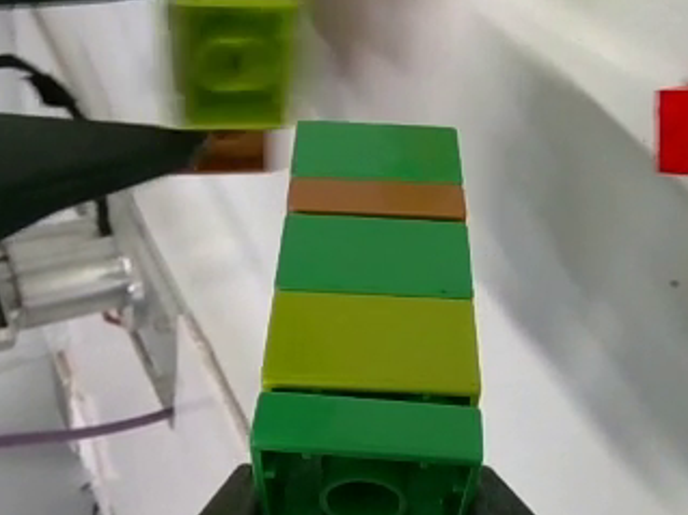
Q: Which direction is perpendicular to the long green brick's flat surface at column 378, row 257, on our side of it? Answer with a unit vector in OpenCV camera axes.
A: (0.00, -0.76, -0.65)
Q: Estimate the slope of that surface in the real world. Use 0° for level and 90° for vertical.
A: 82°
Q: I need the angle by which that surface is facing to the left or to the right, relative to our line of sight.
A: right by 3°
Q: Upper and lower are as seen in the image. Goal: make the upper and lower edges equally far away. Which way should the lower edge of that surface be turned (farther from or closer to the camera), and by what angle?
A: turn it farther from the camera by 49°
